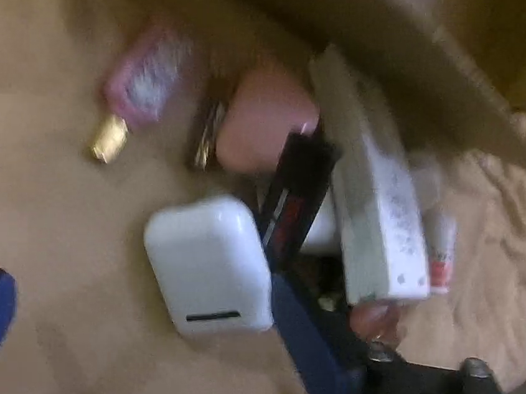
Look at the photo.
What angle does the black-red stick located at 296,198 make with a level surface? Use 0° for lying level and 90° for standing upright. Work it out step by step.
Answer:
Ends: upper 322,125; lower 266,269
Axis, lower to upper (right, down, forward): (0.32, -0.88, -0.34)
Up: (0.52, 0.04, -0.85)
Result: 25°
